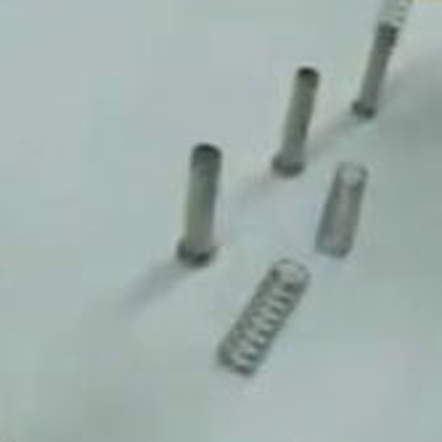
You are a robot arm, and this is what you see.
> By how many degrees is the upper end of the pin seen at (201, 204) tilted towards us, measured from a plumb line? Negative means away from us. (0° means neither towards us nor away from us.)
0
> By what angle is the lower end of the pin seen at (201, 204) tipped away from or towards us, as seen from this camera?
47° away
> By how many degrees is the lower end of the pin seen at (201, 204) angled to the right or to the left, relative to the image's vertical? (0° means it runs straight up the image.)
6° left
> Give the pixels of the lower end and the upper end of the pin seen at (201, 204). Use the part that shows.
(196, 264) and (208, 143)
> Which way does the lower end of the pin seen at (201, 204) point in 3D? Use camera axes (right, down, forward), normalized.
x=-0.10, y=0.67, z=0.73
